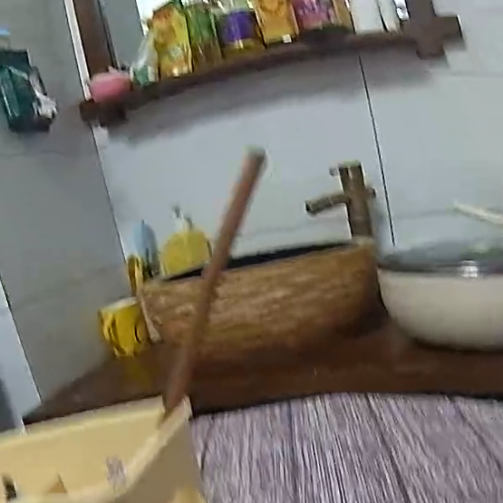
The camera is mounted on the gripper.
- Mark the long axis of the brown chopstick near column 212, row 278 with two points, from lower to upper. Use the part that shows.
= column 171, row 412 and column 260, row 148
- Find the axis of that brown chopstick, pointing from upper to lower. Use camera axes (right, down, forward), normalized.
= x=-0.30, y=0.93, z=-0.20
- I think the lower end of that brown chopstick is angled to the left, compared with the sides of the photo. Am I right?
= yes
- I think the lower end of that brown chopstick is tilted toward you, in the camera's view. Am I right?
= yes
